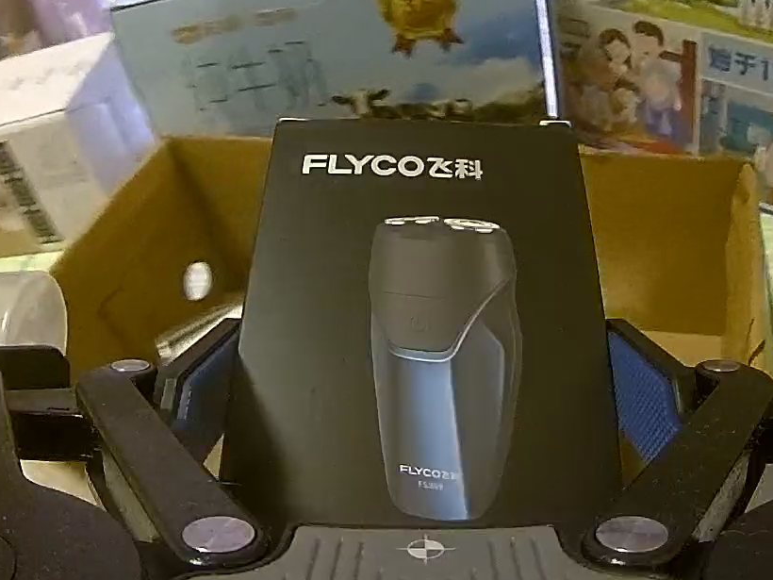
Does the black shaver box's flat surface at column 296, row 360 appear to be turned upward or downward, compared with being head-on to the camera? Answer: Up
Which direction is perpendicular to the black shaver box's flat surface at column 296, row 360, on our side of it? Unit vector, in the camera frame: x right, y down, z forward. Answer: (-0.10, -0.50, -0.86)
